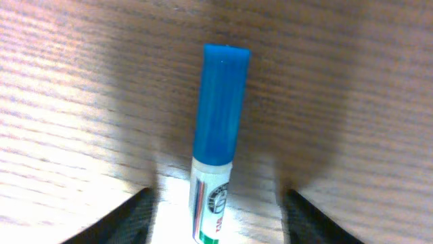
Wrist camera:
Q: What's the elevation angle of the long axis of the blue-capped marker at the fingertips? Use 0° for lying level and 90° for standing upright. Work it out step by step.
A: Ends: upper (229, 46); lower (201, 243)
Axis, lower to upper (right, down, forward): x=0.13, y=-0.95, z=-0.28
Up: x=-0.05, y=0.35, z=-0.94
Result: 4°
